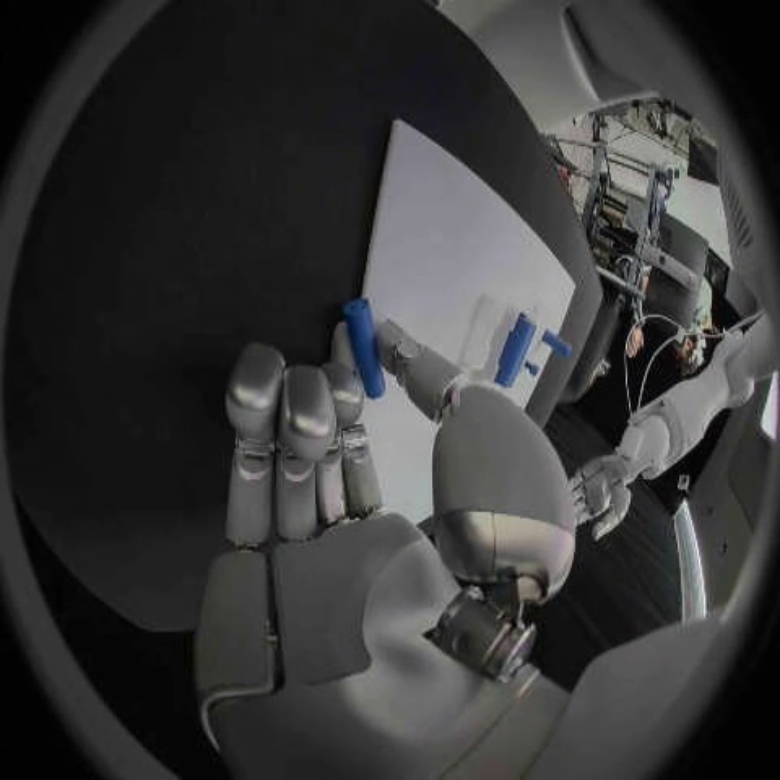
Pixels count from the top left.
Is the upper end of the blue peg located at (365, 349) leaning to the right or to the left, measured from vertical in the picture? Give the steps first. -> Ends: upper (353, 299); lower (378, 399)
Result: Left
